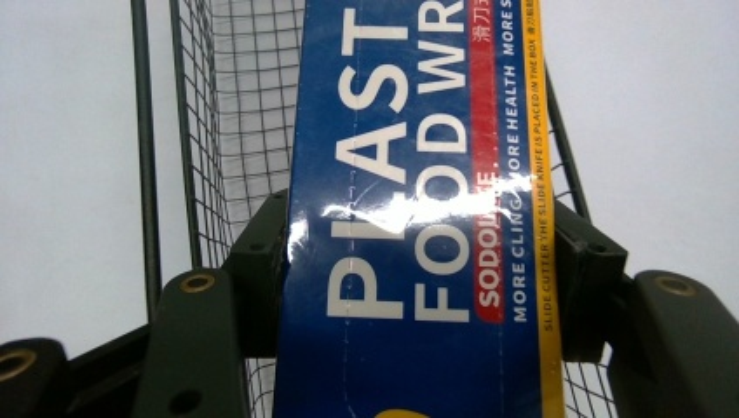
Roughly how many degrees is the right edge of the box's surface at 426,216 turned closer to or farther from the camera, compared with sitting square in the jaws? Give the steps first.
Normal (right, down, forward): [-0.03, -0.23, -0.97]
Line between the fingertips: [1.00, 0.00, 0.00]
Result: 2° closer to the camera
